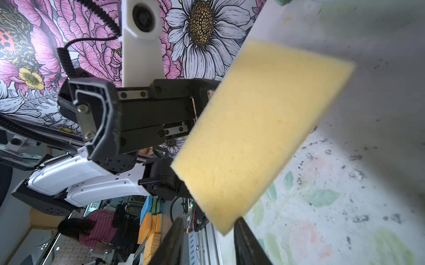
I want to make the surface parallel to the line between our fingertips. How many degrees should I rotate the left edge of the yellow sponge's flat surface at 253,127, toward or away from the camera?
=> Turn it 31 deg toward the camera
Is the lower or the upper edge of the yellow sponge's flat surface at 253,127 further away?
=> The upper edge
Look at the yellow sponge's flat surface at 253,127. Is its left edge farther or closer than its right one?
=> Farther
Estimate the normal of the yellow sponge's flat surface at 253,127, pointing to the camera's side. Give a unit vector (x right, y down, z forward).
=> x=-0.48, y=-0.27, z=-0.83
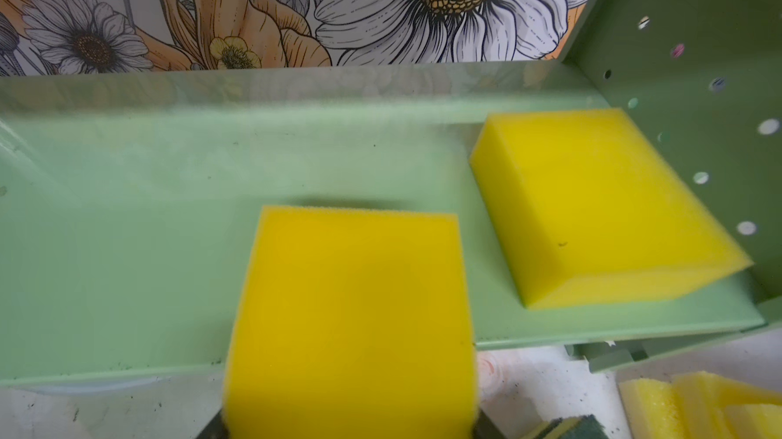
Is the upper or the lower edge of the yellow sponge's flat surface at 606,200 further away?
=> The upper edge
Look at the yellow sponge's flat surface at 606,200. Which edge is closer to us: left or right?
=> The left edge
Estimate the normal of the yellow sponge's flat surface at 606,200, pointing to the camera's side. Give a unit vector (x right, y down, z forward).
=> x=0.12, y=-0.56, z=-0.82
